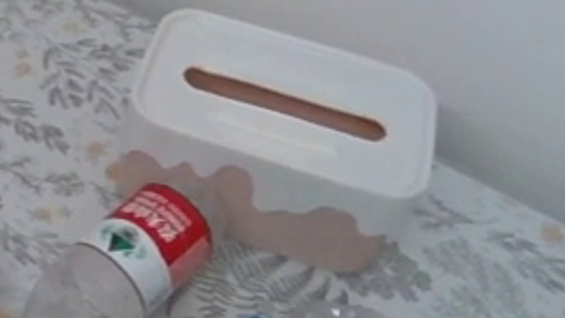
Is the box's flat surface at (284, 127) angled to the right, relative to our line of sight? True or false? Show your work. Normal (right, down, forward): (0.28, -0.68, -0.68)
Result: true
